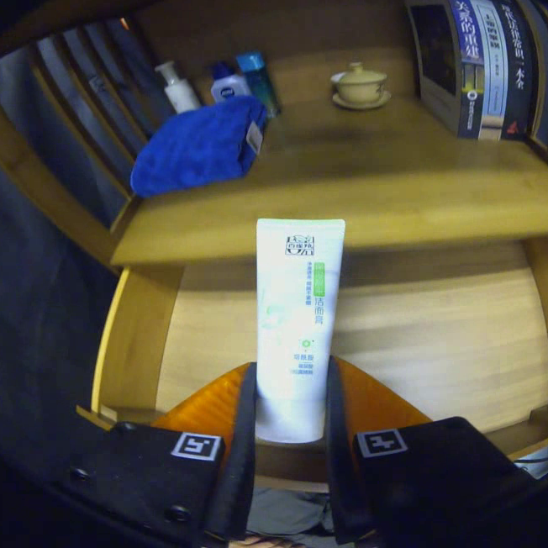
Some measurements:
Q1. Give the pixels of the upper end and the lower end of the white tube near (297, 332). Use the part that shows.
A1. (307, 217) and (286, 444)

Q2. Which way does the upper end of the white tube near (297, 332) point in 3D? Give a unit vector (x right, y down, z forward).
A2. (0.07, -1.00, -0.05)

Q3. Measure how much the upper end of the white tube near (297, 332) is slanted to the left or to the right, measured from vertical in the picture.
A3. 5 deg right.

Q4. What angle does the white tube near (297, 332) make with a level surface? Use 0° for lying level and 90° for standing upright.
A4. 29 deg.

